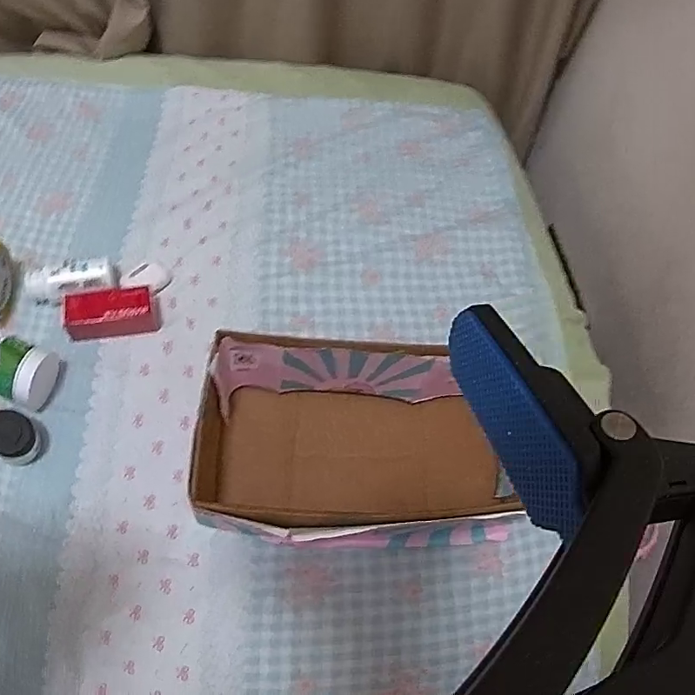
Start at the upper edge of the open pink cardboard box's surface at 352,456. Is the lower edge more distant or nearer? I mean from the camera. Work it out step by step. Normal (right, down, forward): (0.18, -0.45, -0.88)
Result: Nearer
